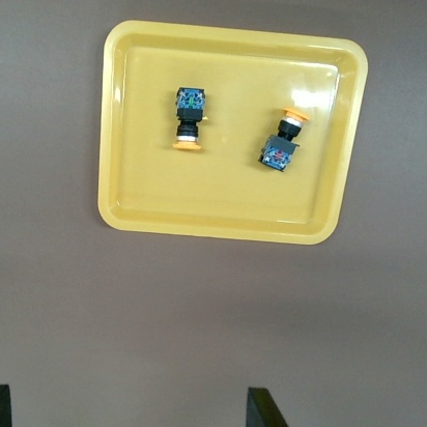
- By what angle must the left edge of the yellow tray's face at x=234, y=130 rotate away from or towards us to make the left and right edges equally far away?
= Turn it 10° away from us
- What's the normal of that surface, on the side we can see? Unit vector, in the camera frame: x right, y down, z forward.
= (0.13, 0.18, -0.98)
